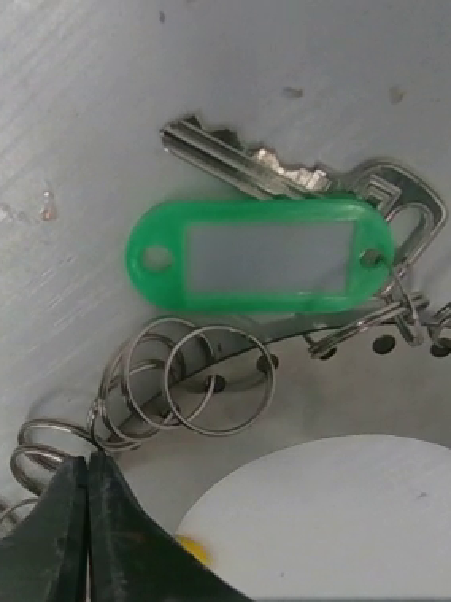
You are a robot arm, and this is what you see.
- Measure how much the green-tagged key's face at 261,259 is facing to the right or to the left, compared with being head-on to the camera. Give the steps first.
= Normal (right, down, forward): x=0.09, y=0.42, z=-0.90
Result: Right by 8°.
